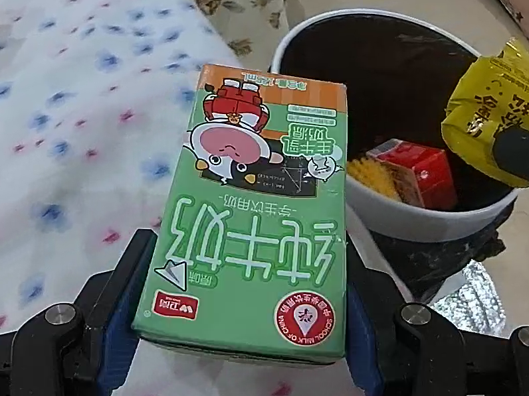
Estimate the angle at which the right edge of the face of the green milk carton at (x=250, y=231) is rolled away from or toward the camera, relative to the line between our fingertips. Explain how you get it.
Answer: Normal (right, down, forward): x=0.15, y=-0.47, z=-0.87
Line between the fingertips: x=1.00, y=0.00, z=0.08
Result: away by 5 degrees
